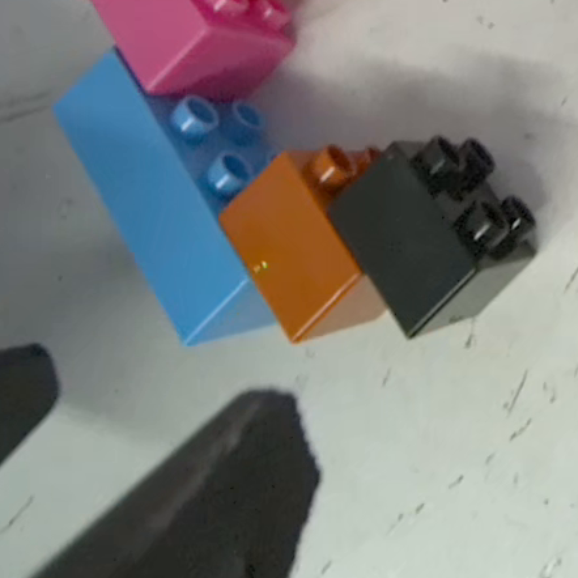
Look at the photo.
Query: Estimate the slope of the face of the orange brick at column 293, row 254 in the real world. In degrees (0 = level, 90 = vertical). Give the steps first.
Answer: Normal (right, down, forward): x=-0.57, y=0.09, z=-0.82
Up: x=-0.57, y=0.07, z=-0.82
Result: 1°
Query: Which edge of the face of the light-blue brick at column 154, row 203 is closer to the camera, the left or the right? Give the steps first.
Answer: Normal (right, down, forward): x=-0.59, y=0.08, z=-0.80
Result: Right
